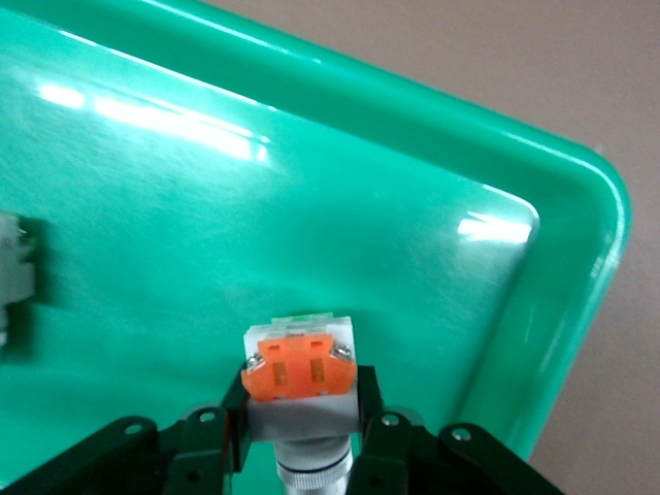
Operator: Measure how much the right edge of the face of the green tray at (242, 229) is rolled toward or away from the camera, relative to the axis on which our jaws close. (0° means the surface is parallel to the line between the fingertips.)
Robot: away by 2 degrees
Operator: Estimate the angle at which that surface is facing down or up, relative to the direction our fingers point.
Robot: down by 5 degrees
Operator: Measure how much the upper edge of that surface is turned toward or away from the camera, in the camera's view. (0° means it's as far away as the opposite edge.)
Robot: toward by 7 degrees
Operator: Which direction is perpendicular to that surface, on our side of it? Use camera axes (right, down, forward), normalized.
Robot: x=0.02, y=0.16, z=-0.99
